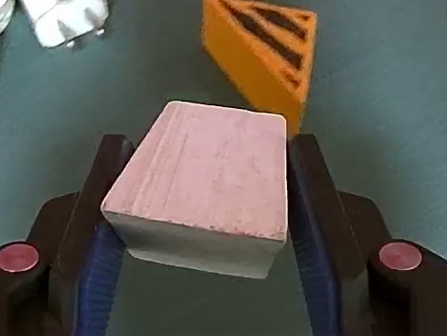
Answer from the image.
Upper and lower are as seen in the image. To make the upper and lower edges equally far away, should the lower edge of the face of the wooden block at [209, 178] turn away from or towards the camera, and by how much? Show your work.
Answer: Normal (right, down, forward): x=0.05, y=-0.81, z=-0.59
Result: turn it away from the camera by 53 degrees
